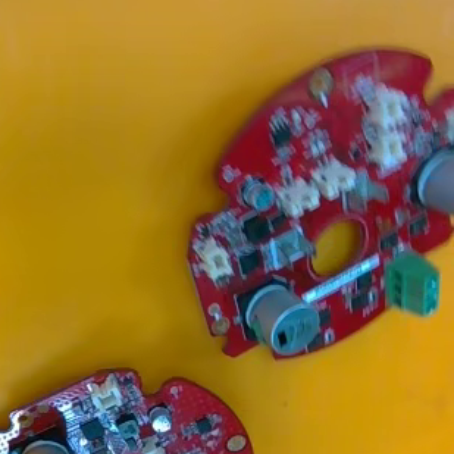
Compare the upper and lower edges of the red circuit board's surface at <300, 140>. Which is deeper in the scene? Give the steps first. Normal (right, down, forward): x=0.49, y=0.35, z=-0.80
Result: the lower edge
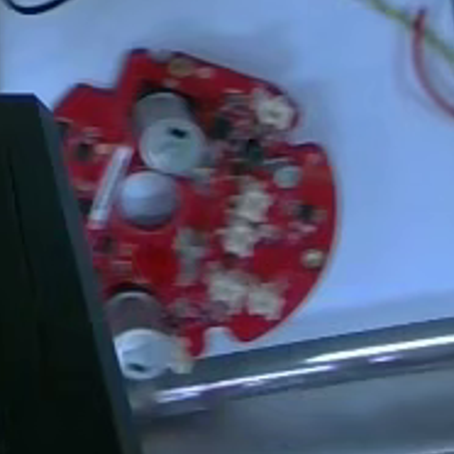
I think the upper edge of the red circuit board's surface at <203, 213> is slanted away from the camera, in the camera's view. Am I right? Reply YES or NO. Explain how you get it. Normal (right, down, forward): x=0.18, y=0.56, z=-0.81
Result: NO
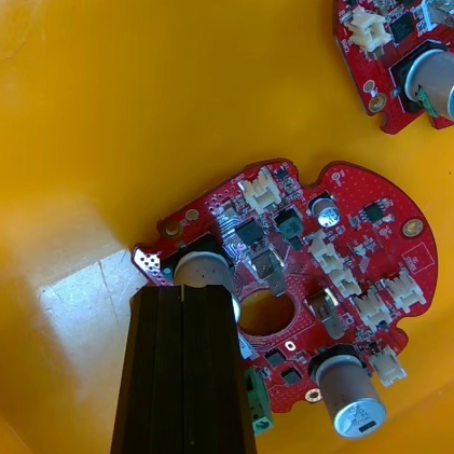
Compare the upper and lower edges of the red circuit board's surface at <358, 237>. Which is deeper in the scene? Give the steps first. Normal (right, down, forward): x=0.22, y=0.50, z=-0.84
Result: the lower edge
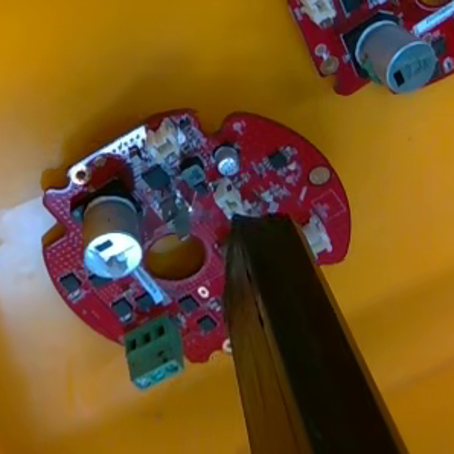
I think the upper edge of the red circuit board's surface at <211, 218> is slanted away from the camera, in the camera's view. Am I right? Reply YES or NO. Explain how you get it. Normal (right, down, forward): x=0.21, y=0.66, z=-0.72
Result: NO
